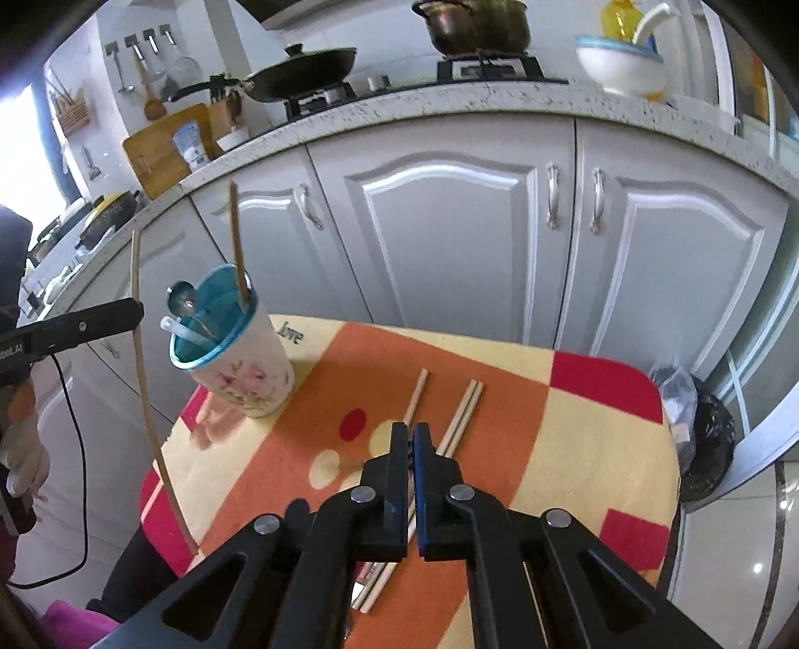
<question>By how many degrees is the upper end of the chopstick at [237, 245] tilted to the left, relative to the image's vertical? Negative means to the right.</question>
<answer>6</answer>
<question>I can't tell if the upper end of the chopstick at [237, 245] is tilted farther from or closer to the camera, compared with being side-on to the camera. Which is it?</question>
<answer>closer to the camera</answer>
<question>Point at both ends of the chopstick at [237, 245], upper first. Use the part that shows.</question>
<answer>[232, 180] and [246, 310]</answer>
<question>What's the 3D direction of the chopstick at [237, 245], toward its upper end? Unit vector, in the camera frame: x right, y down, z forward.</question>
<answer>[0.16, -0.77, -0.62]</answer>
